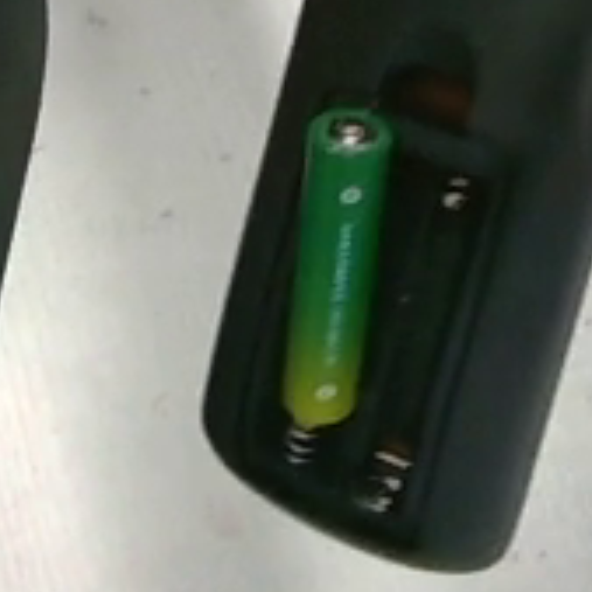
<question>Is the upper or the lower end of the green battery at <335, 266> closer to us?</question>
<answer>The upper end.</answer>
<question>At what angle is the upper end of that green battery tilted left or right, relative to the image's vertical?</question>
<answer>6° right.</answer>
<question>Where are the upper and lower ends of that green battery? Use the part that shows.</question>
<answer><352, 108> and <317, 434></answer>
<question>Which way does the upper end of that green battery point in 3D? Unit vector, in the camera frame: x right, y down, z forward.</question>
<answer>[0.09, -0.89, -0.44]</answer>
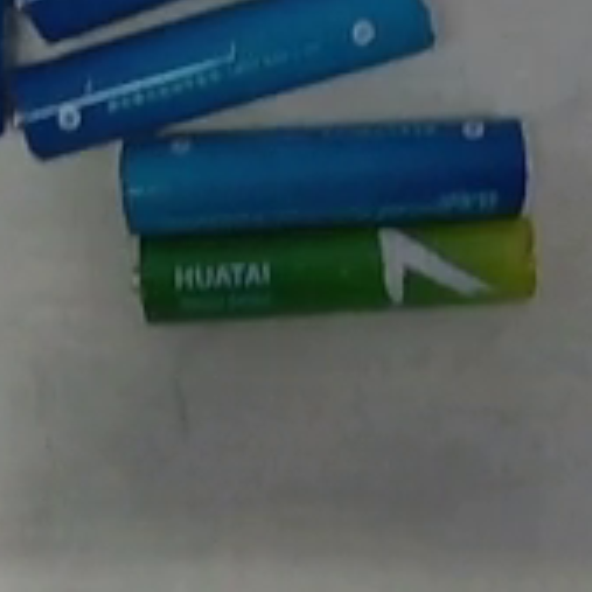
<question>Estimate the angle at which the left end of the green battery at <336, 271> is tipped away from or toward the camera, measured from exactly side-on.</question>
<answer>2° toward the camera.</answer>
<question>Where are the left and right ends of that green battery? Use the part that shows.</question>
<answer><138, 283> and <535, 260></answer>
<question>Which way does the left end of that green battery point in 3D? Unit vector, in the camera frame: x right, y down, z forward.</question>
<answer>[-1.00, 0.06, -0.01]</answer>
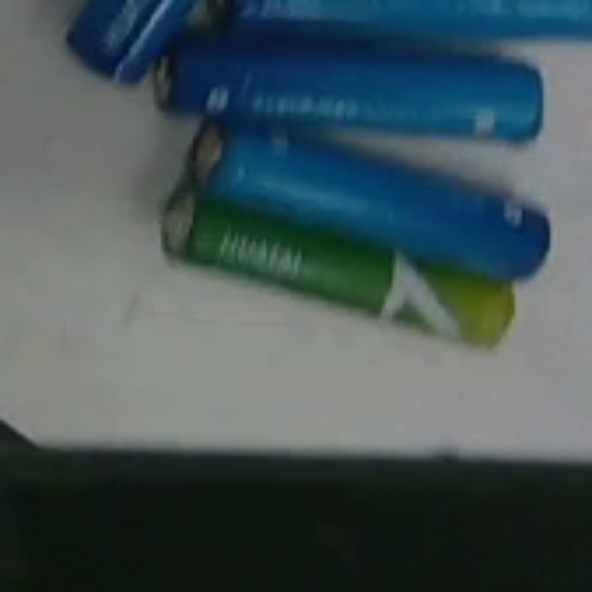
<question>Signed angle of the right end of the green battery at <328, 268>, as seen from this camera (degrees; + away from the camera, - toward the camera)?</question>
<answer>29</answer>
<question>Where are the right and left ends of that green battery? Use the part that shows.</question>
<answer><510, 324> and <163, 217></answer>
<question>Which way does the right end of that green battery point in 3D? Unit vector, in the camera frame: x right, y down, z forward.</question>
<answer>[0.85, 0.25, 0.46]</answer>
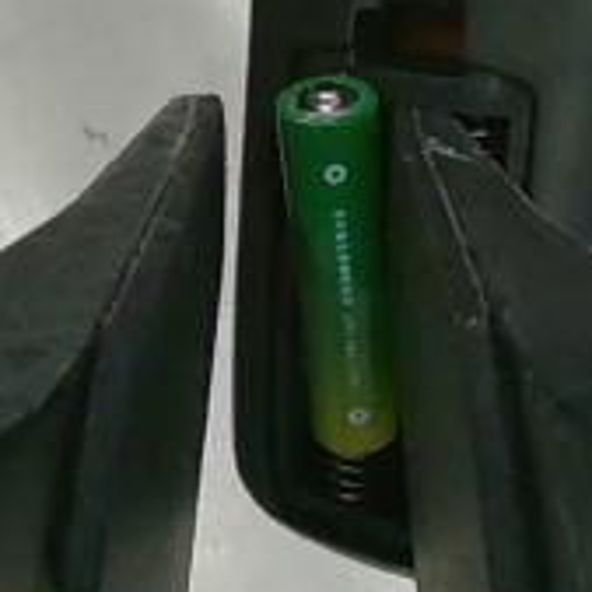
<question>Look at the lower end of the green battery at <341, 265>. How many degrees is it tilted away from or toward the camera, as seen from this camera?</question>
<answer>24° away from the camera.</answer>
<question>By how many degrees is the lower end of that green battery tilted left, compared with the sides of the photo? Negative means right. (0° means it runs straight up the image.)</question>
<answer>-4</answer>
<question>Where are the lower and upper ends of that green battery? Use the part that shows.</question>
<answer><357, 464> and <327, 77></answer>
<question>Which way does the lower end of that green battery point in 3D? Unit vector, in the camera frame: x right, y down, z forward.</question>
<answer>[0.08, 0.90, 0.42]</answer>
